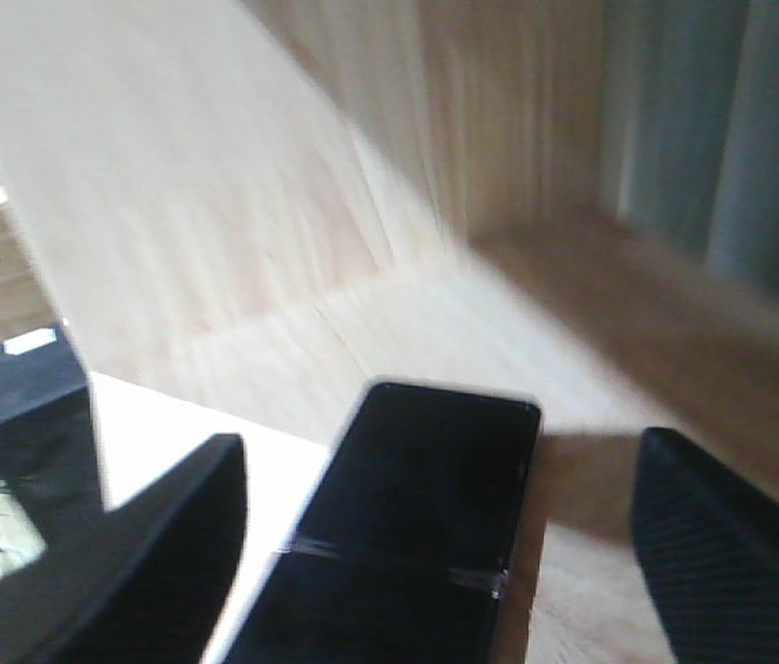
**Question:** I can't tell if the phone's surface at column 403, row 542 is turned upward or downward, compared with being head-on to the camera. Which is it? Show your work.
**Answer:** Normal (right, down, forward): [-0.14, -0.80, -0.58]
Result: Upward.

